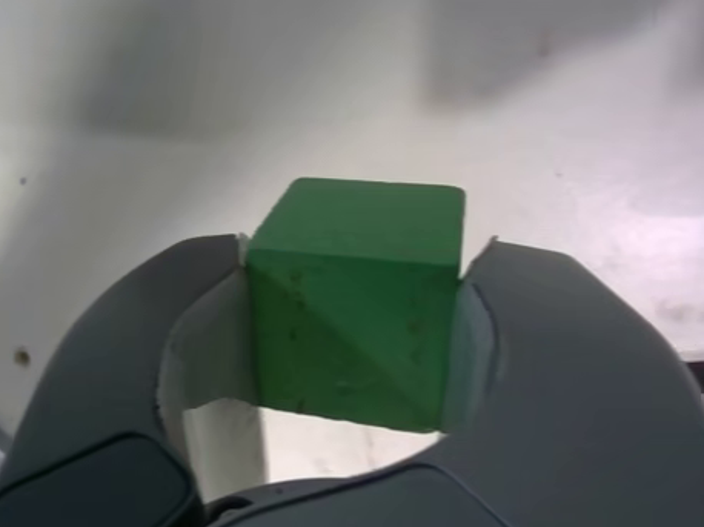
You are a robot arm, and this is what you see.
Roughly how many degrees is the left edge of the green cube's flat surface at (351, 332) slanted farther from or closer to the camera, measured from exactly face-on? Farther by 8 degrees
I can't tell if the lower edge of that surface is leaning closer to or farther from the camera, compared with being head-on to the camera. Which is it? Farther
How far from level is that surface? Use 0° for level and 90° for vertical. 10 degrees
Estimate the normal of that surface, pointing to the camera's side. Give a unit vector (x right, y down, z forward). (-0.11, 0.41, -0.91)
